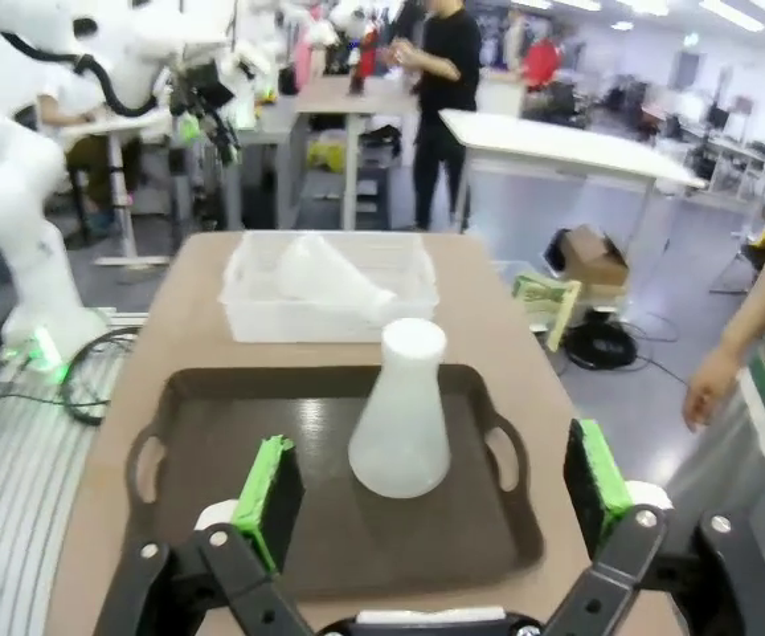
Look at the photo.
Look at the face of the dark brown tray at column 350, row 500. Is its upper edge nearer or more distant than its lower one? More distant.
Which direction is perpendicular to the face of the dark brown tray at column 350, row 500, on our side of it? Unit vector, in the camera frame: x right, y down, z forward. (0.05, -0.81, -0.59)
